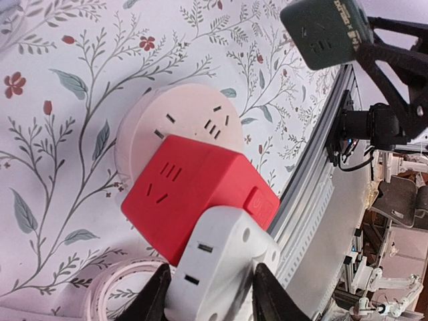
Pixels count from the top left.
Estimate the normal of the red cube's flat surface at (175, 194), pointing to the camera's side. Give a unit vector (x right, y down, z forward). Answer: [-0.52, -0.52, -0.68]
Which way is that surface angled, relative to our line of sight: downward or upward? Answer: Upward
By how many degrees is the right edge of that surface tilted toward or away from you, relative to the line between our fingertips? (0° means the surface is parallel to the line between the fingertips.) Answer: Toward me by 32°
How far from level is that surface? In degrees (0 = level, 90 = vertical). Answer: 83°
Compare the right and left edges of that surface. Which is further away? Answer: The left edge
